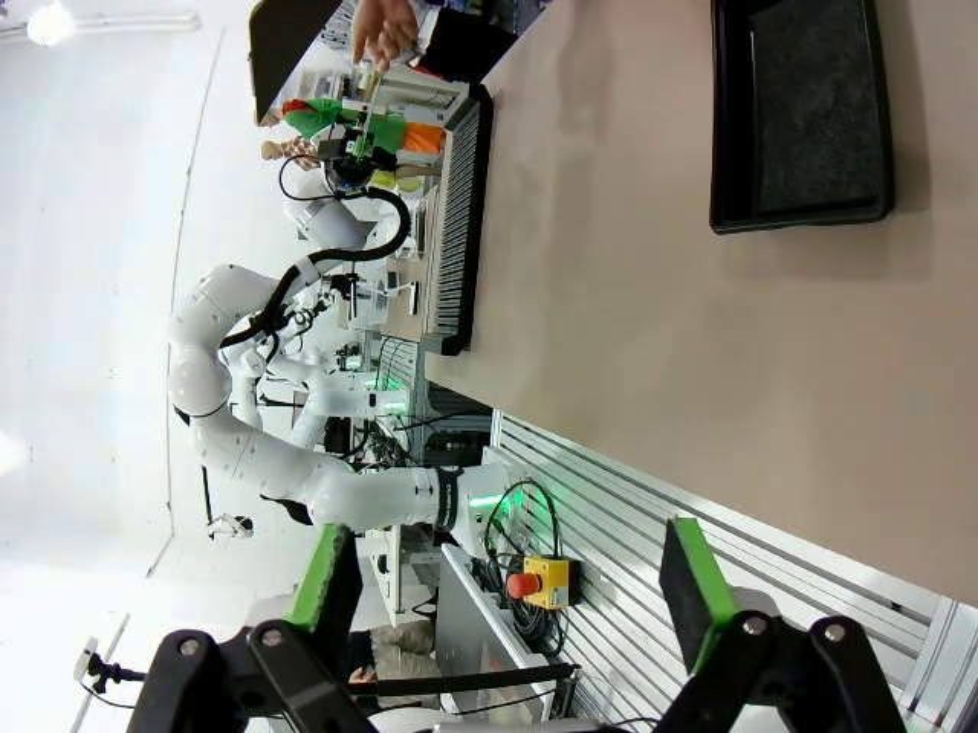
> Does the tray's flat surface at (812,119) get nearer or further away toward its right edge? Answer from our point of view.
Nearer
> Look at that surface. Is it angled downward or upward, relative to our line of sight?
Upward
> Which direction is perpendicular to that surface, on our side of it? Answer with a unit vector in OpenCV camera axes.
(-0.95, -0.07, -0.30)
